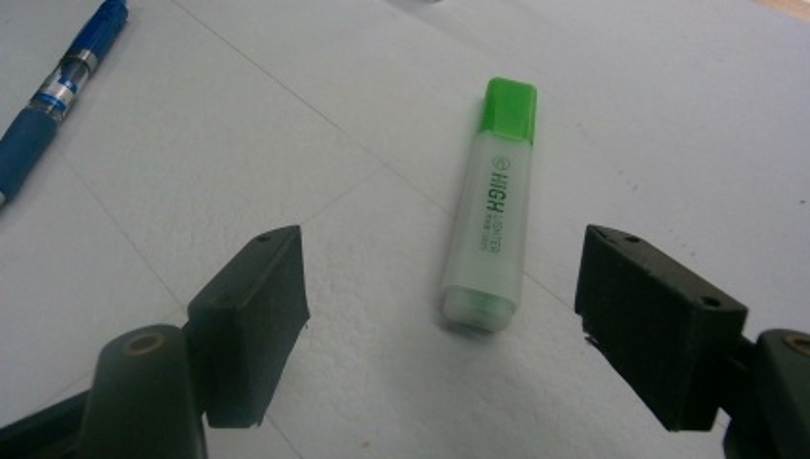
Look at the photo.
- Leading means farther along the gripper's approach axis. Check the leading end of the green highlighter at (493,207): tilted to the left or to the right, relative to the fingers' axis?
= Right.
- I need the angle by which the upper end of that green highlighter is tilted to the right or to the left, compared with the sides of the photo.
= 9 degrees right.
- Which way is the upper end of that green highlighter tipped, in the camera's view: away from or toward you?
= Away.
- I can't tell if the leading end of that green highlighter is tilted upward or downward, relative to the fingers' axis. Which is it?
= Up.
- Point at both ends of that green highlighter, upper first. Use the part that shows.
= (512,78) and (474,331)
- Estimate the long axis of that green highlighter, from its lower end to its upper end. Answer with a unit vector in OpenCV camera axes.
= x=0.24, y=-0.79, z=0.56
